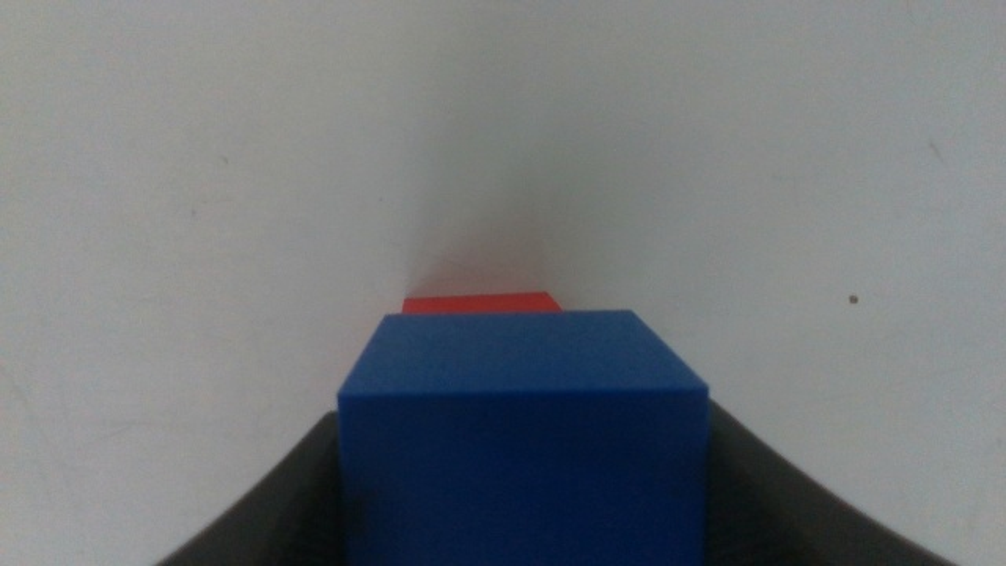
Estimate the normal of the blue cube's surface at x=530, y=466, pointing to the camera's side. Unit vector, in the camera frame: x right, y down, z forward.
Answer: (0.02, 0.11, -0.99)
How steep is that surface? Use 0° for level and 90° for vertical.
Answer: 3°
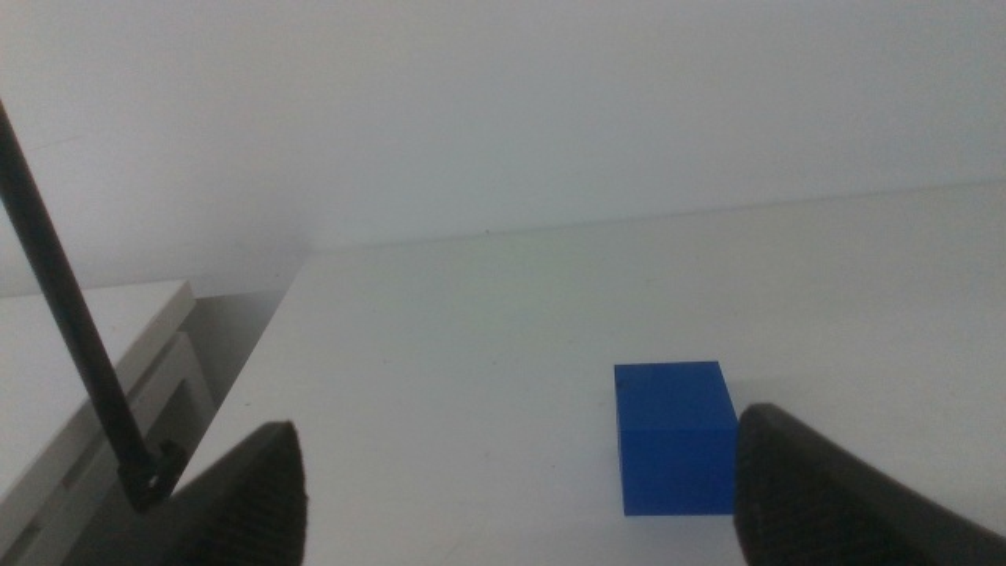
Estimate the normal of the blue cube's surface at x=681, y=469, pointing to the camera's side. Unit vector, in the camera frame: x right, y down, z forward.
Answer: (-0.11, 0.54, -0.84)
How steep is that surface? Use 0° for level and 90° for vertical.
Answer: 85°
